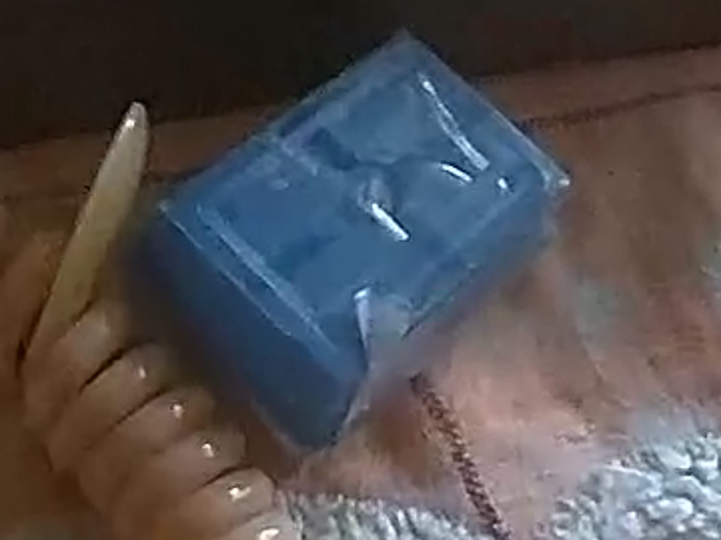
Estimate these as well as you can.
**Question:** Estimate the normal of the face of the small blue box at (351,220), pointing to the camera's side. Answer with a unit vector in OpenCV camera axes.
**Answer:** [0.24, -0.46, -0.86]

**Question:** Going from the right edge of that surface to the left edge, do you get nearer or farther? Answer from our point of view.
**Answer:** nearer

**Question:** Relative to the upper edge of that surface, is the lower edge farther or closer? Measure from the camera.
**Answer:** closer

